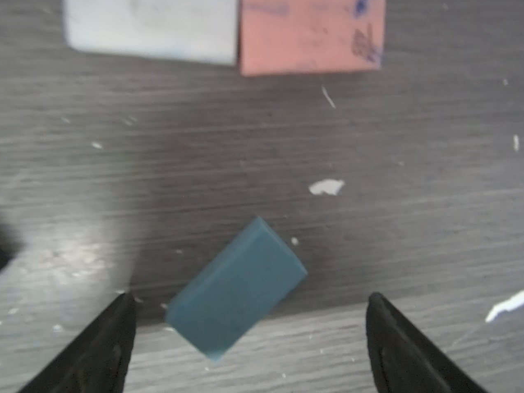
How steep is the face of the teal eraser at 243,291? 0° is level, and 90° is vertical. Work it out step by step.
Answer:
Normal (right, down, forward): (0.16, 0.31, -0.94)
Up: (0.16, 0.34, -0.93)
Result: 1°
